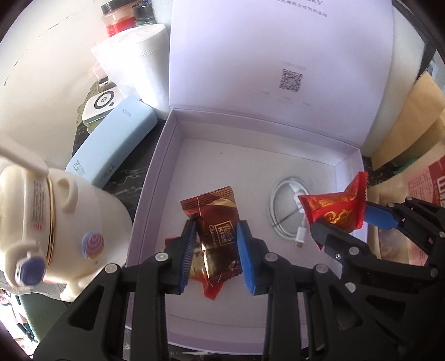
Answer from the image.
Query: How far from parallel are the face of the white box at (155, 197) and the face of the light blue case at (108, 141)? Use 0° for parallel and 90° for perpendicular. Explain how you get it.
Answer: Normal (right, down, forward): (0.98, 0.14, -0.10)
Other normal: (0.06, -0.29, -0.96)
Result: 84 deg
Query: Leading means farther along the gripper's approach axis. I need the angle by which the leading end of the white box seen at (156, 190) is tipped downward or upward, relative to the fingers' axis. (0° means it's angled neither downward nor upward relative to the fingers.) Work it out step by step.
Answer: Ends: upper (180, 112); lower (141, 269)
Axis, lower to upper (right, down, forward): (0.17, -0.95, 0.28)
Fingers: (-0.04, -0.28, 0.96)
Result: 58 deg up
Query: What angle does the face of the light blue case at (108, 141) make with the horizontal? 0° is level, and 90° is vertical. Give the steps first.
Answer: Normal (right, down, forward): (0.06, -0.29, -0.96)
Up: (0.01, -0.31, -0.95)
Result: 3 deg
